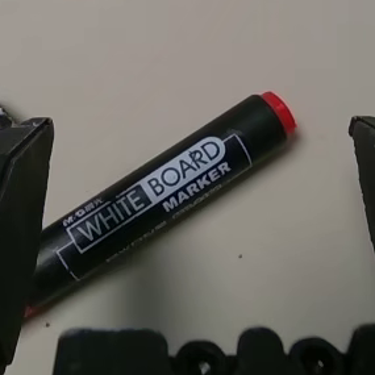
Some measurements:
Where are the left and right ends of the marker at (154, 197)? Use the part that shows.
(13, 293) and (287, 106)
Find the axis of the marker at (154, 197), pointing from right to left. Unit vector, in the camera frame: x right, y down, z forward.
(-0.82, 0.56, -0.13)
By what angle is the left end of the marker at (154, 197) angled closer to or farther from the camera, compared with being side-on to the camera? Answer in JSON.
{"direction": "closer", "degrees": 4}
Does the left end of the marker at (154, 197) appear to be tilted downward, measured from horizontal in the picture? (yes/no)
Yes.
